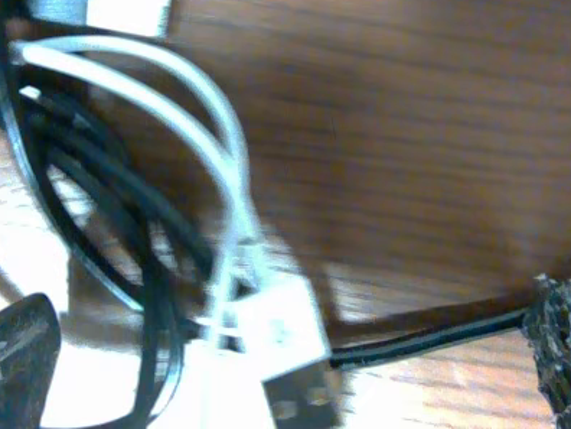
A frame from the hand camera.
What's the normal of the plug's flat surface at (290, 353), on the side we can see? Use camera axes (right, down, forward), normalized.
x=0.05, y=0.12, z=-0.99
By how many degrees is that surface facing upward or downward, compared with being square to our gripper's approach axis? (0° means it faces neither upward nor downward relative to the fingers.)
Up by 24 deg.
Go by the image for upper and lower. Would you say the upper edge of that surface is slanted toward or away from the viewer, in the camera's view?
Toward.
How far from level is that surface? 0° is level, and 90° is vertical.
11 deg.
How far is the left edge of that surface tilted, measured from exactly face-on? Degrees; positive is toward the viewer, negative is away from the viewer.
4
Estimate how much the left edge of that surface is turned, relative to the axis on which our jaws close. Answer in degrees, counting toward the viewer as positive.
3
